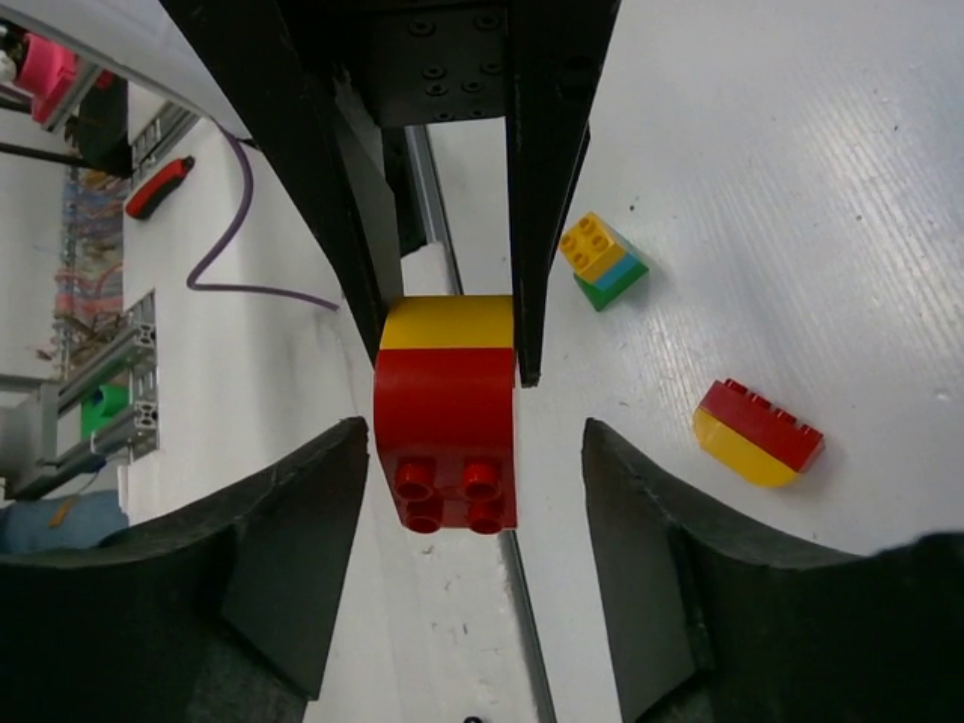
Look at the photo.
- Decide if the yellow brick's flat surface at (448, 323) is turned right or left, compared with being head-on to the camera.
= Left
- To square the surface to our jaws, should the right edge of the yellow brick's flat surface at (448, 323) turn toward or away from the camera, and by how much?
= Turn it 3° away from the camera
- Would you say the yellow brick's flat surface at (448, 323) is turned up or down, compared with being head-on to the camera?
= Up
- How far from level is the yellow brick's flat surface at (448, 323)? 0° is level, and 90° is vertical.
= 42°
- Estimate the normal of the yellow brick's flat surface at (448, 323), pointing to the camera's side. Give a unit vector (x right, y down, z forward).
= [-0.08, -0.66, -0.74]
